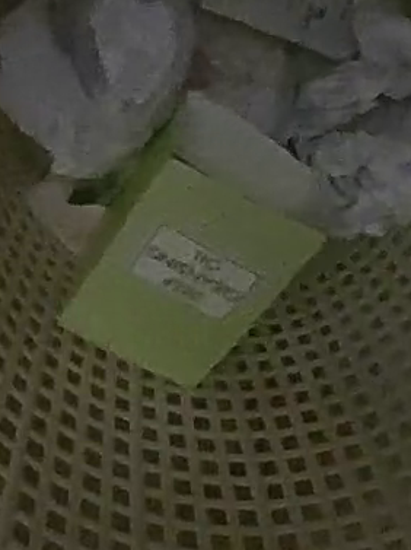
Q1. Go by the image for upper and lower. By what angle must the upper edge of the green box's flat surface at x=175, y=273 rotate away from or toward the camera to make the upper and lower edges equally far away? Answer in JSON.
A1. {"turn": "away", "degrees": 36}

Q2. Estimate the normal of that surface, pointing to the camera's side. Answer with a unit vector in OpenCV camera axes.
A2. [-0.08, 0.58, -0.81]

